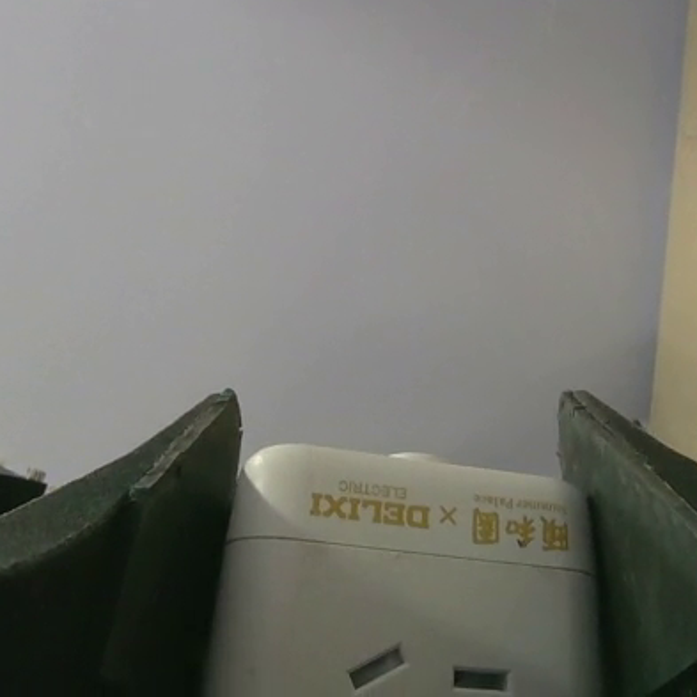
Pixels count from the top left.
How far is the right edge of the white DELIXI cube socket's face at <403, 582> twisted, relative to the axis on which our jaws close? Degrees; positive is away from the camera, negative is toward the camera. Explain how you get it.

Normal (right, down, forward): (0.08, -0.34, -0.94)
Line between the fingertips: (1.00, 0.00, -0.08)
Result: 9

